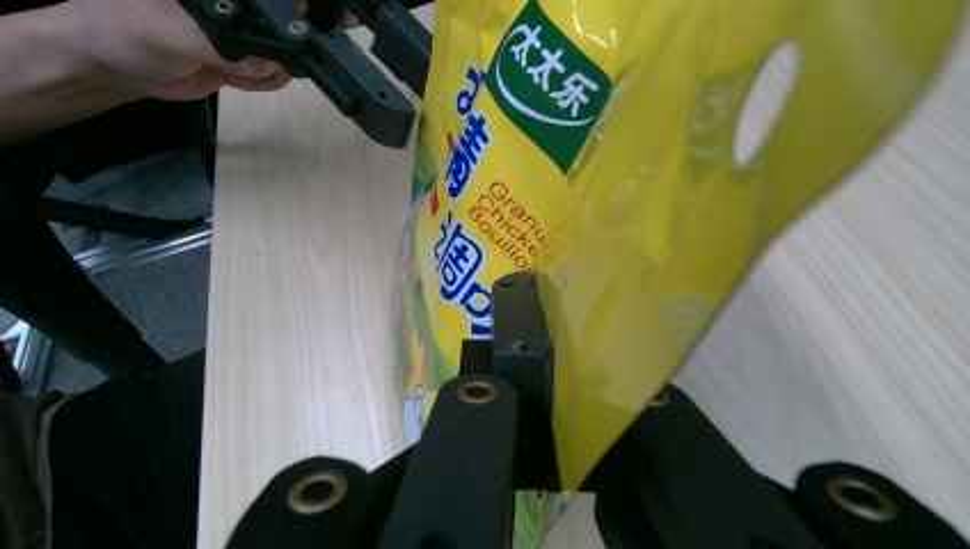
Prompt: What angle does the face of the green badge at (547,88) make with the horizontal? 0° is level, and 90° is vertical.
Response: 51 degrees

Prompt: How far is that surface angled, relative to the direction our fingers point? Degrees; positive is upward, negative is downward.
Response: -2

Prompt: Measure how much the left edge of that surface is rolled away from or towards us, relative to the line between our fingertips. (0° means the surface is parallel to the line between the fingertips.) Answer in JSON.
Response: {"direction": "away", "degrees": 29}

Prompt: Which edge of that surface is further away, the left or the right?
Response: Left

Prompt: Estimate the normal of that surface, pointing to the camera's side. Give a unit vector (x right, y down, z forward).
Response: (-0.48, 0.29, -0.82)

